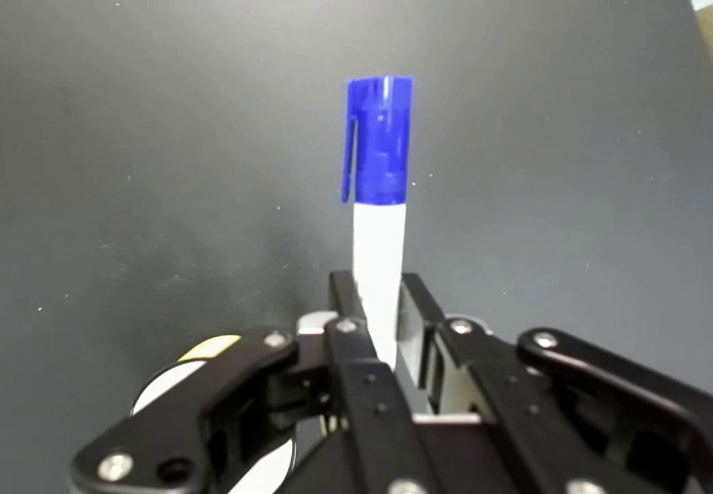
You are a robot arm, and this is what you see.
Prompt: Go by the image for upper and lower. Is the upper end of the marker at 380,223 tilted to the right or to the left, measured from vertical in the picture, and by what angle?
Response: 0 degrees

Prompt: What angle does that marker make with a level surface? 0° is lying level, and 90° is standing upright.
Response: 10 degrees

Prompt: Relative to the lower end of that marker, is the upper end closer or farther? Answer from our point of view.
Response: Closer

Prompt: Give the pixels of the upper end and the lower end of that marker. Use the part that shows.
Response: 380,76 and 379,367

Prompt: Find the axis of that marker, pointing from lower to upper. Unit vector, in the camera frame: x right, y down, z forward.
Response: [-0.01, -0.97, -0.22]

